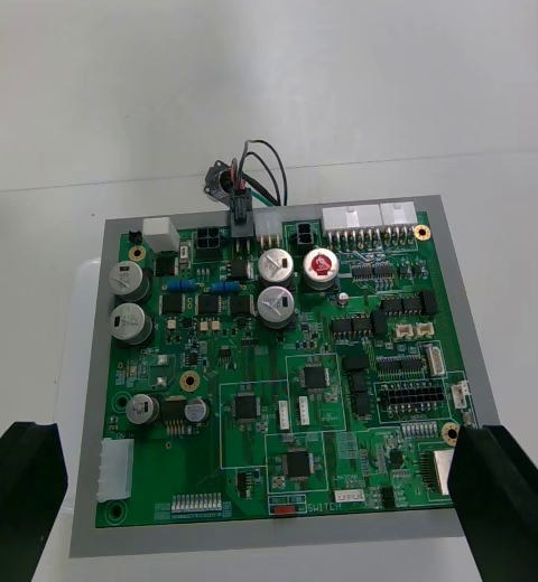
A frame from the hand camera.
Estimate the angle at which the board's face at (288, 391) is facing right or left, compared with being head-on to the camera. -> left by 1°
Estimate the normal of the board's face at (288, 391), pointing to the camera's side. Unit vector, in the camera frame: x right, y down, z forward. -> [-0.05, -0.29, -0.96]
